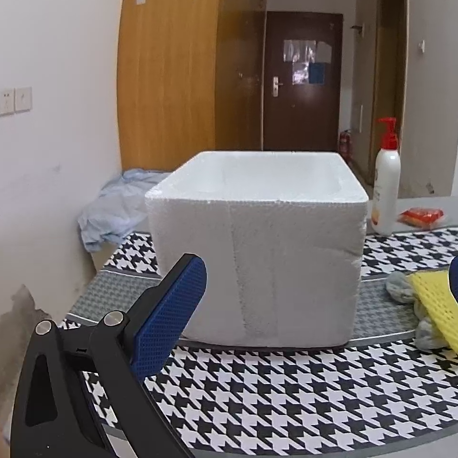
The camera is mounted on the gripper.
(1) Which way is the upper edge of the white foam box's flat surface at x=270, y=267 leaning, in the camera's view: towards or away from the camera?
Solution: towards
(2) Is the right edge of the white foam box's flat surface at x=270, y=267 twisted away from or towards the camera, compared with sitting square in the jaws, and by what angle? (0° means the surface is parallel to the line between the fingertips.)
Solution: 7° away
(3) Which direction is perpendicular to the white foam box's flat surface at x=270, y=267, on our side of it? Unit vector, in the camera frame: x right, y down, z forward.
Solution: x=-0.17, y=0.45, z=-0.88
